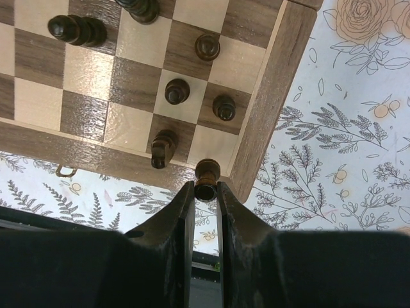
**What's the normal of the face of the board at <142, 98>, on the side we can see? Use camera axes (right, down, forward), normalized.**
x=0.01, y=0.35, z=-0.94

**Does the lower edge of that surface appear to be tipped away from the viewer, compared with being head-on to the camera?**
Yep

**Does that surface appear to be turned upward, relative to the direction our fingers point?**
Yep

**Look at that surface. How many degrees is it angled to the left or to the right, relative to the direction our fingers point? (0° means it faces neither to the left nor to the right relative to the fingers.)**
Right by 1°

